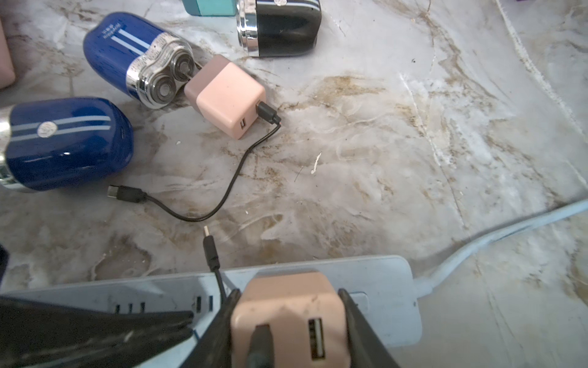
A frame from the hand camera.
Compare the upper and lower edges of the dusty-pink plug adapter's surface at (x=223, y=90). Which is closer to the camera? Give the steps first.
Normal (right, down, forward): x=0.12, y=-0.22, z=-0.97
Result: lower
